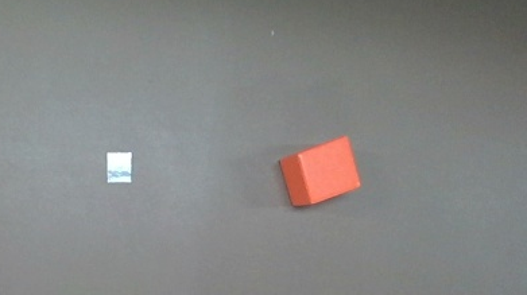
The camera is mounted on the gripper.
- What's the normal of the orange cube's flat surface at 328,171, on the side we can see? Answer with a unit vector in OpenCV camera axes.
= (0.31, -0.11, -0.94)
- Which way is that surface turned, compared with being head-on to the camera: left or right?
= right
